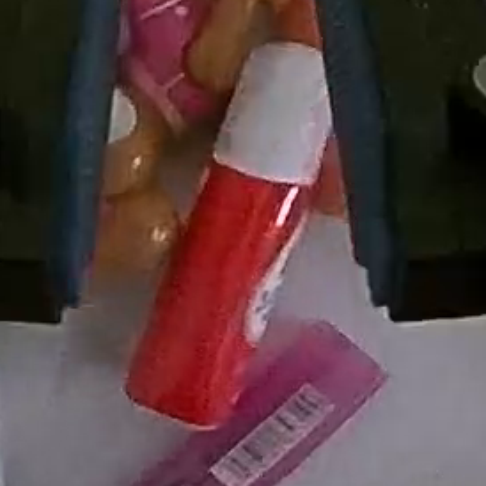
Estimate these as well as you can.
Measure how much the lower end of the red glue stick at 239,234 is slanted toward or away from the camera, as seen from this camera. Away from the camera by 10°
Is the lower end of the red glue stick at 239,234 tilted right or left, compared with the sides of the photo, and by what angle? Left by 18°
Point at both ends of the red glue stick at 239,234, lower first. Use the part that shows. 174,420 and 300,43
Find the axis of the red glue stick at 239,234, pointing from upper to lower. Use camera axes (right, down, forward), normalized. (-0.29, 0.94, 0.17)
